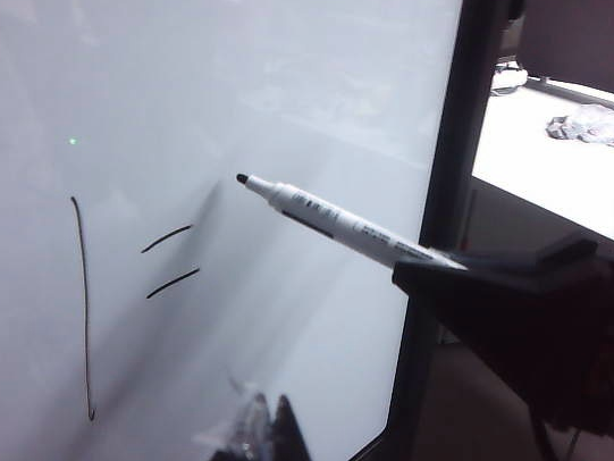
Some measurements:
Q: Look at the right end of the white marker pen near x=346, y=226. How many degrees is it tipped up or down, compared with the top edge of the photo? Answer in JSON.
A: {"direction": "down", "degrees": 24}
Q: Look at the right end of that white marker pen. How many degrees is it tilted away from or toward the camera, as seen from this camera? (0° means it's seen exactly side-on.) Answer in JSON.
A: {"direction": "toward", "degrees": 16}
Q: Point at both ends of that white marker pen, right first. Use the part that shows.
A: x=461, y=276 and x=236, y=178
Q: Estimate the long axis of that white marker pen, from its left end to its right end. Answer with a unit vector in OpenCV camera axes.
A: [0.86, 0.39, -0.33]
